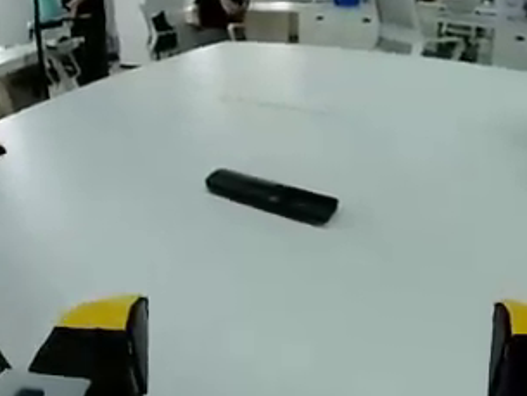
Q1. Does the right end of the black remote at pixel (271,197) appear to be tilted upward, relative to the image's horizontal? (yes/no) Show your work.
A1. Ends: right (335,215); left (207,177)
Result: no

